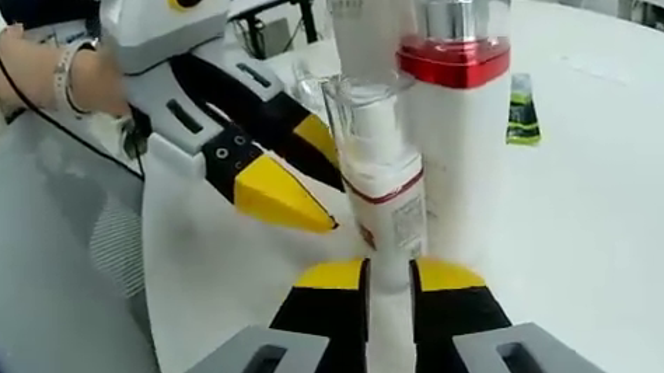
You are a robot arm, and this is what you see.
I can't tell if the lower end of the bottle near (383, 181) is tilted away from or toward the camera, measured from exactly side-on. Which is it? away
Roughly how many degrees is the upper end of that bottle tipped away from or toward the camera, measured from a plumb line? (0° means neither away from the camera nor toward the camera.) 4 degrees away
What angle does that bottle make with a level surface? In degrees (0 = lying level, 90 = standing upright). 86 degrees
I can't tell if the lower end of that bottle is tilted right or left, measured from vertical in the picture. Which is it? right
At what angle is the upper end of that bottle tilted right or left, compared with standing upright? 1 degree left
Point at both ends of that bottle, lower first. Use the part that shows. (406, 289) and (362, 71)
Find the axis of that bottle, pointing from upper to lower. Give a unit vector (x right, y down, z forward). (0.25, 0.77, 0.59)
